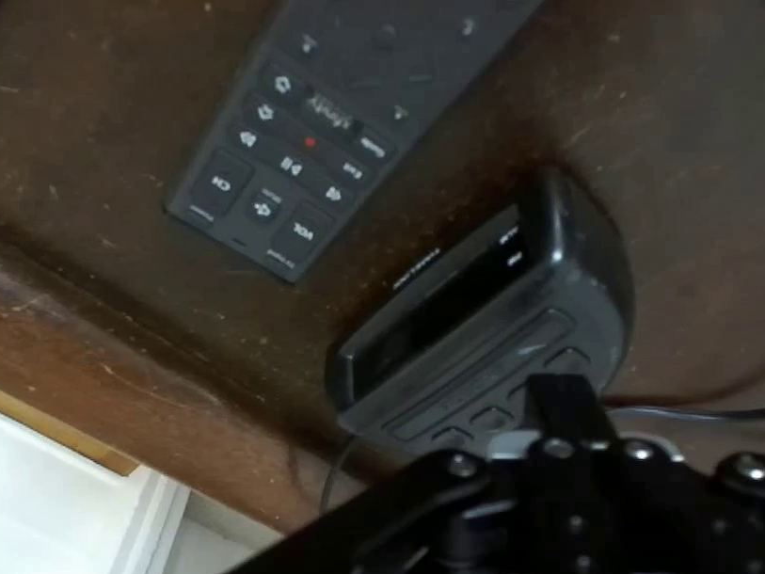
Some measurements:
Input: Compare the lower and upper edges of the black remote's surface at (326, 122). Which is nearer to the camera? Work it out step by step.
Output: Normal (right, down, forward): [-0.10, 0.65, -0.75]
Result: The upper edge.
